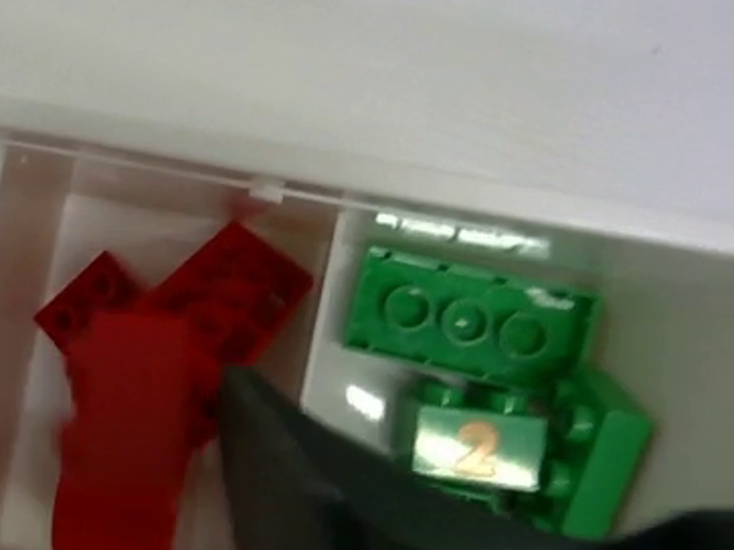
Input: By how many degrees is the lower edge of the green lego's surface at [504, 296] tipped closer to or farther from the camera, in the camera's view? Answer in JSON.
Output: {"direction": "closer", "degrees": 1}
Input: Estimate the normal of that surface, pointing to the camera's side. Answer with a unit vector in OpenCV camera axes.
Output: [0.00, -0.05, -1.00]
